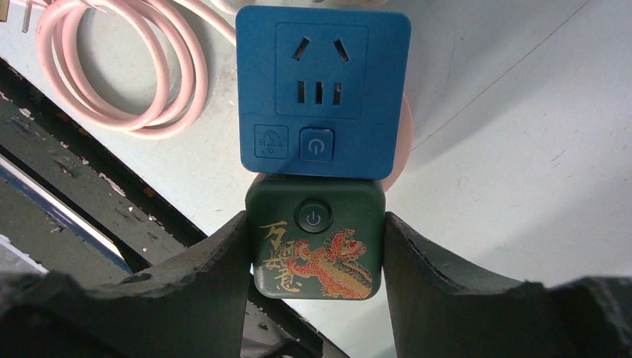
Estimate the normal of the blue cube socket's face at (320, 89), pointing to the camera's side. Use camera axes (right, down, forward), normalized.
(-0.05, 0.39, -0.92)
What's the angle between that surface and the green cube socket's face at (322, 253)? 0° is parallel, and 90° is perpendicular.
5°.
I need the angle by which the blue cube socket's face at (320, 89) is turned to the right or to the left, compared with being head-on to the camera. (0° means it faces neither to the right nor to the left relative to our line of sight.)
Left by 2°.
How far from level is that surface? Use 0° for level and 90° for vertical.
3°.
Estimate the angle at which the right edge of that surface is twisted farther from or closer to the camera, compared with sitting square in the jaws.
Closer by 2°.
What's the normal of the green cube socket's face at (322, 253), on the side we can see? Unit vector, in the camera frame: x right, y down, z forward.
(-0.05, 0.30, -0.95)
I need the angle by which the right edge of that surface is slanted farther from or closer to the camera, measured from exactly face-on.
Closer by 2°.
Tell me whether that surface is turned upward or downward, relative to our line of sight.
Down.
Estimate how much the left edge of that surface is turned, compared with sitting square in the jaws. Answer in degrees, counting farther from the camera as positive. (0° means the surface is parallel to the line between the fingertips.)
2
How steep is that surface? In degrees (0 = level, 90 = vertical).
7°.
